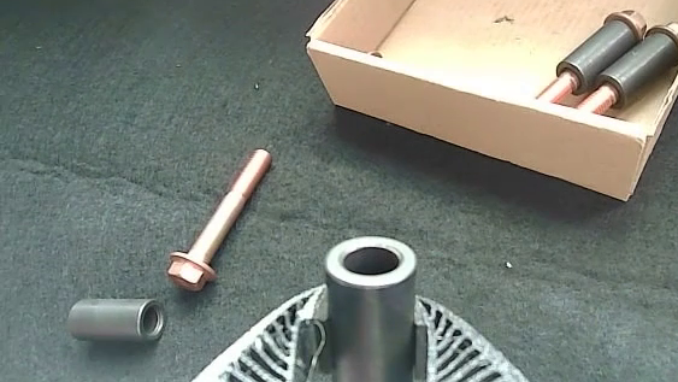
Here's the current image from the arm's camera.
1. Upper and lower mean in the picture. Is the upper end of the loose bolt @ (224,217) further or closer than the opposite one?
further
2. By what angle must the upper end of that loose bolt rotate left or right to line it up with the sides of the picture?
turn it left by 33 degrees
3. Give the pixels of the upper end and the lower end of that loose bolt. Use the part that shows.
(266,151) and (179,286)
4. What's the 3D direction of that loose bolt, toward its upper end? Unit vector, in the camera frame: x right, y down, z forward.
[0.37, -0.73, 0.57]
